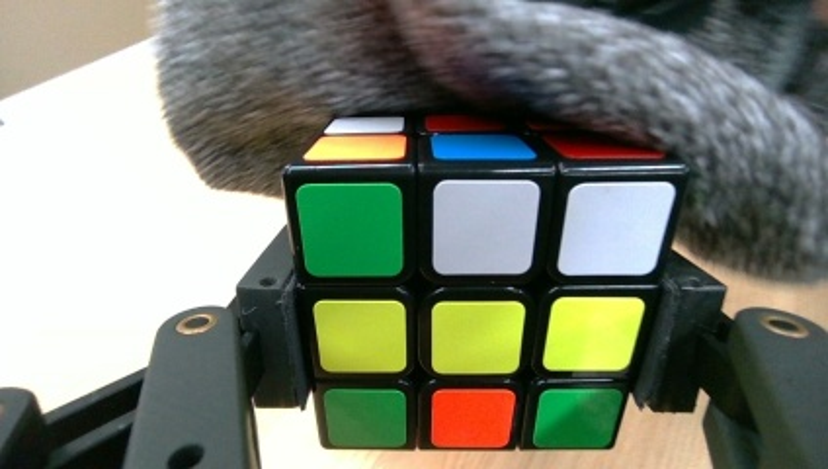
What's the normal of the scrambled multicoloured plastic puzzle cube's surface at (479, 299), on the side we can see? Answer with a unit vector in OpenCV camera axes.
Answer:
[-0.02, 0.41, -0.91]
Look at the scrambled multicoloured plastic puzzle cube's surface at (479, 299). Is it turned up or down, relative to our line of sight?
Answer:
down
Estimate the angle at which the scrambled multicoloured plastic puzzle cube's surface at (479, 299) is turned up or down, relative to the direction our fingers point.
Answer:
7° down
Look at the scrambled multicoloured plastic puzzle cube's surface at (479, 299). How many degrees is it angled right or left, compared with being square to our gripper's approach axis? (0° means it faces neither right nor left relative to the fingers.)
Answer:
1° left
